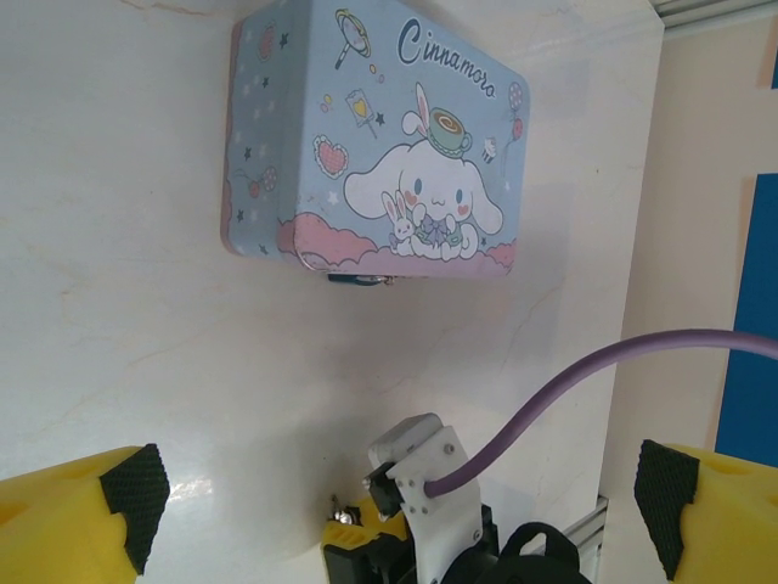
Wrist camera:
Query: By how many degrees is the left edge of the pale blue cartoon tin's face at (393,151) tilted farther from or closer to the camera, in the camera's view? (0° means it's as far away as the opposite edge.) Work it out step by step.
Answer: Normal (right, down, forward): x=0.69, y=0.13, z=-0.71
Result: 44° closer to the camera
